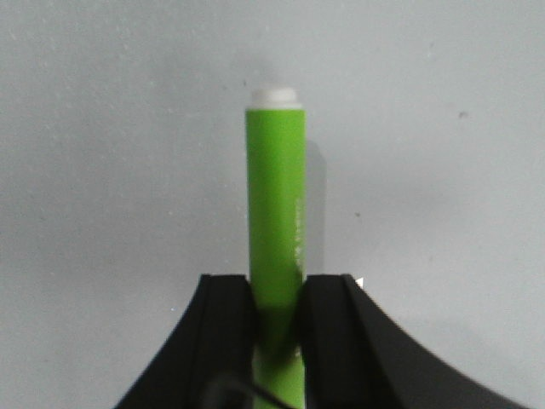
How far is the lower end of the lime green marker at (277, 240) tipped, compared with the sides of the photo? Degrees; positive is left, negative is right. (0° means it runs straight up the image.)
-1
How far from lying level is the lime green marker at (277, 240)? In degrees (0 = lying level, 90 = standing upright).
6°
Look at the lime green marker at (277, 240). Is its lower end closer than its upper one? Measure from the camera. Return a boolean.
false
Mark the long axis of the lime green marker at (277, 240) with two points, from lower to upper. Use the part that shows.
(279, 407) and (275, 88)
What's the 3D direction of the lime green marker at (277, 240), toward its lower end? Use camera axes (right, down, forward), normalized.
[0.01, 0.96, 0.28]
